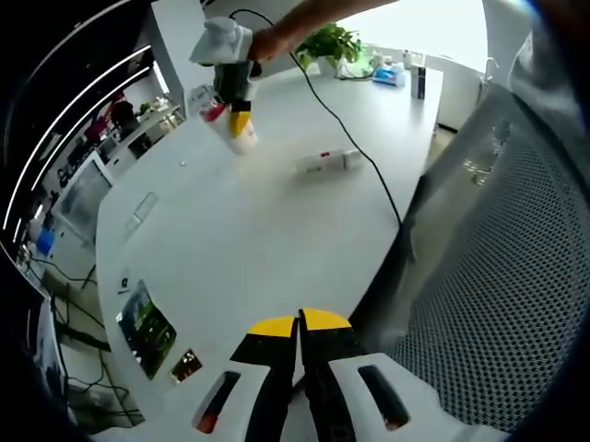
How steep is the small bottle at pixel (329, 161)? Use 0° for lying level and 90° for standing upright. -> 3°
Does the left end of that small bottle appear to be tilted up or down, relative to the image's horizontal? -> Down
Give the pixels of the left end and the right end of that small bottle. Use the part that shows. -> (297, 167) and (362, 157)
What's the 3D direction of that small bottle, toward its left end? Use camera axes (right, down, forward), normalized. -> x=-0.98, y=0.16, z=0.07
